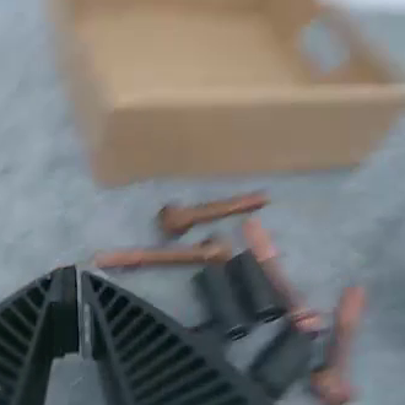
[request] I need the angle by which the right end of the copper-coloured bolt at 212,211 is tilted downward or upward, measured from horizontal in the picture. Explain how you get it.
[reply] Ends: right 268,198; left 158,224
Result: 13° upward
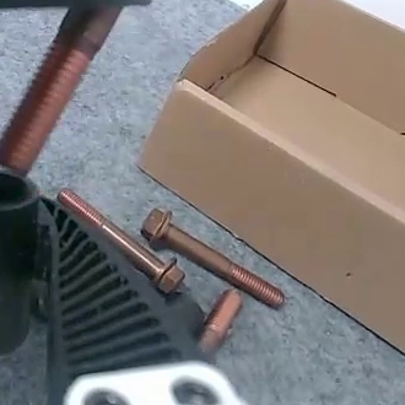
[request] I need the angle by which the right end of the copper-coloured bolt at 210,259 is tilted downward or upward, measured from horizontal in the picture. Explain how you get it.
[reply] Ends: right 283,303; left 144,220
Result: 31° downward
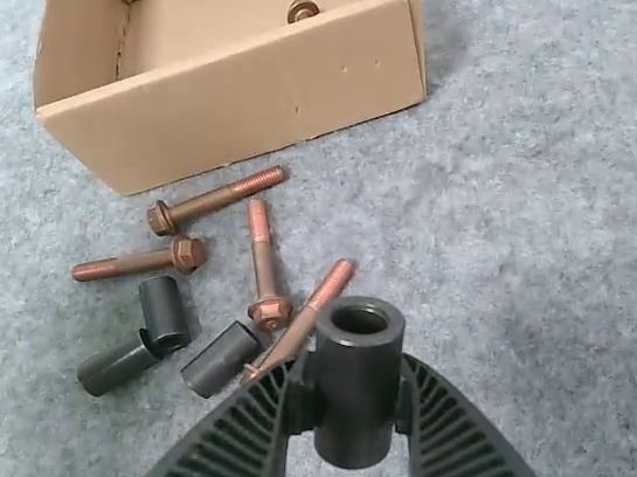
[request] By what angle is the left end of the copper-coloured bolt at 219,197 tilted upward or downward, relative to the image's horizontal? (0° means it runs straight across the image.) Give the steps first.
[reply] Ends: left 149,225; right 285,172
Result: 21° downward
